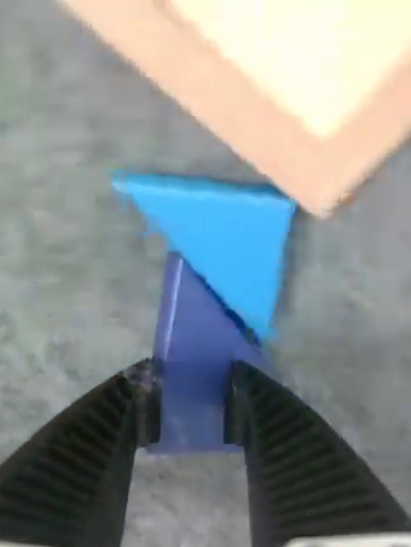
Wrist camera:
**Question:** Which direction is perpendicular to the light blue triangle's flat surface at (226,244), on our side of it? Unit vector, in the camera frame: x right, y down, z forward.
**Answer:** [-0.09, 0.50, -0.86]

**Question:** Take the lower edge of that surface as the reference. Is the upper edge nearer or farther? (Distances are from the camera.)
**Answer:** nearer

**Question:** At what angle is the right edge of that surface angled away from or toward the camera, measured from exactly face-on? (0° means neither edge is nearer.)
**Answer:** toward by 3 degrees

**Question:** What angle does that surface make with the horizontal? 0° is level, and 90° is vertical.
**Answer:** 6 degrees

